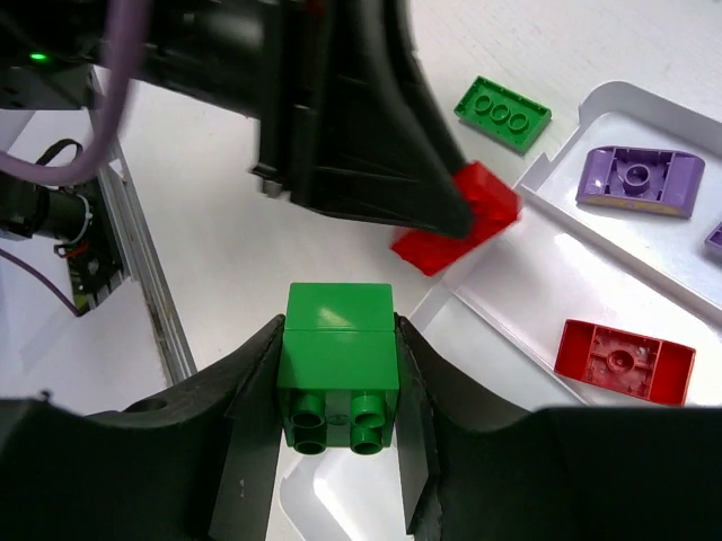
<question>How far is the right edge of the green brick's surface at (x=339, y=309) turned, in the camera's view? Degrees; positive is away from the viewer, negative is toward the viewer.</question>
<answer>-3</answer>
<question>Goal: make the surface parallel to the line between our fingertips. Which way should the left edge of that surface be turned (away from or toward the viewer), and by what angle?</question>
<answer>0 deg.</answer>
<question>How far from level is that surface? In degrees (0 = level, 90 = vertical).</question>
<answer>41 deg.</answer>
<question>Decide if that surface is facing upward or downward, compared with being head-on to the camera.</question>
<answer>Up.</answer>
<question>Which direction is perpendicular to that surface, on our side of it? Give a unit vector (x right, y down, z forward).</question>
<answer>[0.00, -0.67, -0.75]</answer>
